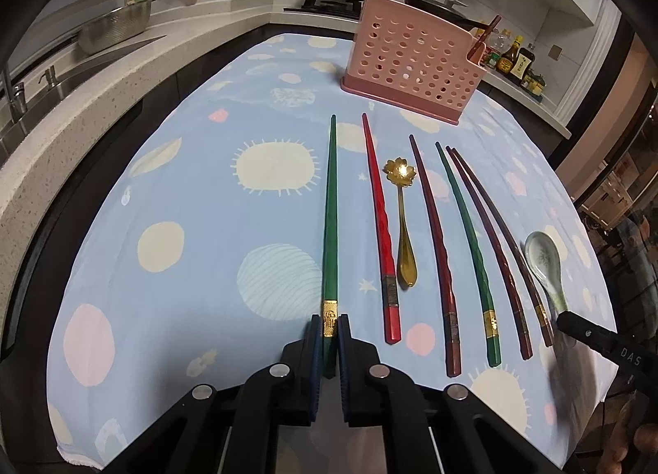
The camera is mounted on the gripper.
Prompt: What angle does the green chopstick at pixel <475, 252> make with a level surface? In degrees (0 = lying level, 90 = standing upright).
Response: 1 degree

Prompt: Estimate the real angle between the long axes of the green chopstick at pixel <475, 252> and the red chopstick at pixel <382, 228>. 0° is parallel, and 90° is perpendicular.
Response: 3 degrees

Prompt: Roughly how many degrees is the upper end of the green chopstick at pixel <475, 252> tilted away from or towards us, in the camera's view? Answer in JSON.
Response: {"direction": "away", "degrees": 36}

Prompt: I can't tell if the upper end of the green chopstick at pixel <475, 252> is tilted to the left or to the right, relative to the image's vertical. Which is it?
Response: left

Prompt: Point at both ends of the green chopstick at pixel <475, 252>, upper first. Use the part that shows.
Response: <436, 142> and <495, 366>

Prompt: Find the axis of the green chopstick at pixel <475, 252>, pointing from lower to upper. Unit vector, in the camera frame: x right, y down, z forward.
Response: (0.07, -0.81, 0.58)

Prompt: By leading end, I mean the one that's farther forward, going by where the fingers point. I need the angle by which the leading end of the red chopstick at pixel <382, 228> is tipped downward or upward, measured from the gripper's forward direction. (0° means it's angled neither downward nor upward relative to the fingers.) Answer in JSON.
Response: {"direction": "up", "degrees": 43}

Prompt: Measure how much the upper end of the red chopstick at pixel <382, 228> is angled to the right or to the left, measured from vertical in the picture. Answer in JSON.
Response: {"direction": "left", "degrees": 7}

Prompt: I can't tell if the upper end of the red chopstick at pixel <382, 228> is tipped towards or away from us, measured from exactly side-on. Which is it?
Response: away

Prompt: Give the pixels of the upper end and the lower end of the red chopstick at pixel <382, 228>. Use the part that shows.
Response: <363, 113> and <393, 344>

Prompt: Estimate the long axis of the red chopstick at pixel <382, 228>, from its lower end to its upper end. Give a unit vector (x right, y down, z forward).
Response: (0.02, -0.81, 0.58)

